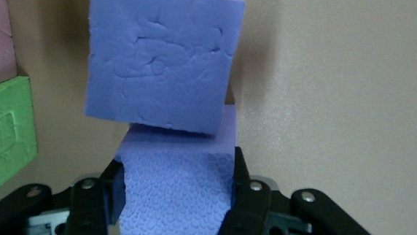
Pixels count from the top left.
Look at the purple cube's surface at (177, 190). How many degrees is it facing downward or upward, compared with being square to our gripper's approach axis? 6 deg down
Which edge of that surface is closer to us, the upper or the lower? upper
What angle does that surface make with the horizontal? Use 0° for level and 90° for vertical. 4 deg
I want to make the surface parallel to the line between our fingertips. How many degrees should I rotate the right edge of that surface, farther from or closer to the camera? turn it 3 deg farther from the camera
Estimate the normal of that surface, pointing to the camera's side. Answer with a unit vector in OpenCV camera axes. (-0.02, 0.37, -0.93)
